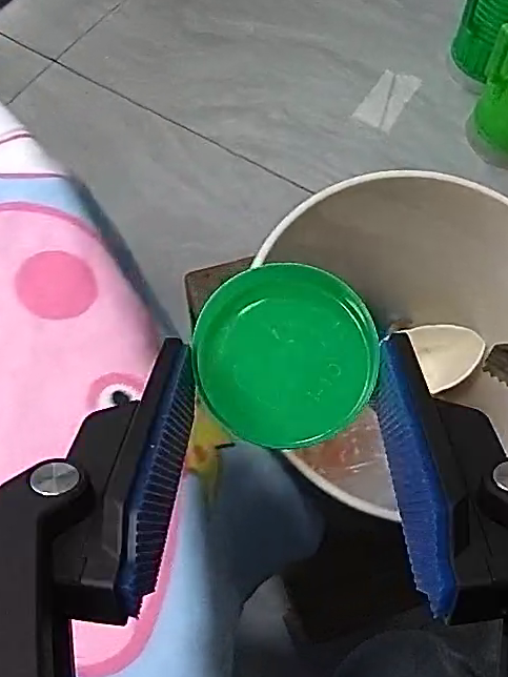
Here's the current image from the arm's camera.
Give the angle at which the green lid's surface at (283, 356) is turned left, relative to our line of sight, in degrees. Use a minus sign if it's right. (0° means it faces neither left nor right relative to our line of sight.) -4
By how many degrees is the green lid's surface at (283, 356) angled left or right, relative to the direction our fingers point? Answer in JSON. {"direction": "right", "degrees": 5}
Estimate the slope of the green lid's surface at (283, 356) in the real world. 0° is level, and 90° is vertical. 12°
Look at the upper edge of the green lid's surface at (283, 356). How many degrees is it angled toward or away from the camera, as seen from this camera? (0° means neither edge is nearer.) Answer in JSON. {"direction": "away", "degrees": 7}
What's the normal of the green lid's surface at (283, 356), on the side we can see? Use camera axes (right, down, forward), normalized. (0.03, -0.16, -0.99)
